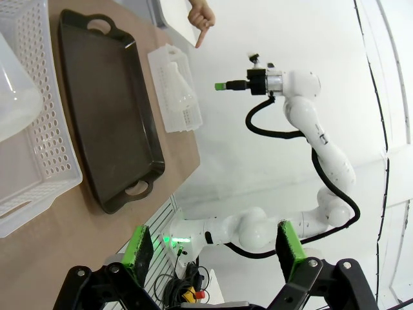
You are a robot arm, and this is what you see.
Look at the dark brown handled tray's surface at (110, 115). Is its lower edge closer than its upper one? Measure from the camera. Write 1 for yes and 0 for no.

1

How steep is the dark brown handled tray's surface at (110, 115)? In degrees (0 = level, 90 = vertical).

0°.

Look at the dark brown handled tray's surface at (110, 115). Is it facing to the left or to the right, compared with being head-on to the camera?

To the right.

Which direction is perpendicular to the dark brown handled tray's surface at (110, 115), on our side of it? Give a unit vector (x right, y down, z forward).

x=0.95, y=-0.18, z=-0.26

